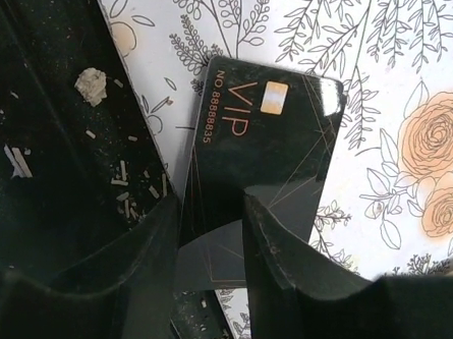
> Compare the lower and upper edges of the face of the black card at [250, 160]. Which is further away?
Lower.
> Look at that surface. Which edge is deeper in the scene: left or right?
Right.
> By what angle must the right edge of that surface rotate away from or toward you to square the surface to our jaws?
Turn it 16 degrees toward me.
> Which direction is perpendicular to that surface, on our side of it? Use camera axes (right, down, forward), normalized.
x=0.30, y=0.38, z=-0.87
